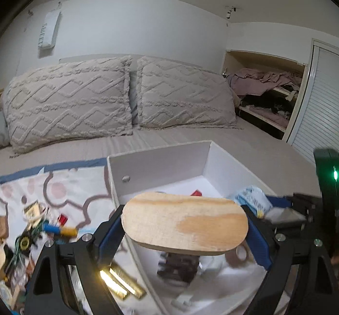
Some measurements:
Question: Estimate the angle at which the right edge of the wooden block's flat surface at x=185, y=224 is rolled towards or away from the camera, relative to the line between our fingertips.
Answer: Towards the camera by 2 degrees

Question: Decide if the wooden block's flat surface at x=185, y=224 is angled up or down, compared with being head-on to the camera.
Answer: Up

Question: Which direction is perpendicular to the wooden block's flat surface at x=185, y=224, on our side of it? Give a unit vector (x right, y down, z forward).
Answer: [-0.09, -0.67, -0.74]

